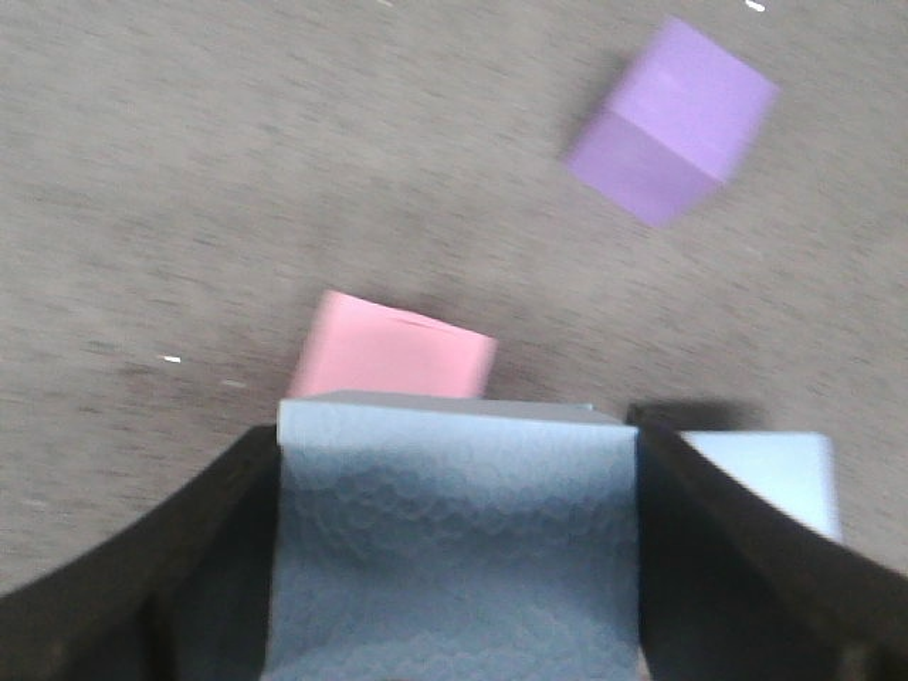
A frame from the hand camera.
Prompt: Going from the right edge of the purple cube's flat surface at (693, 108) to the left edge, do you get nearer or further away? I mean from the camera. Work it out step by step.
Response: Normal (right, down, forward): x=0.22, y=-0.19, z=-0.96
Result: nearer

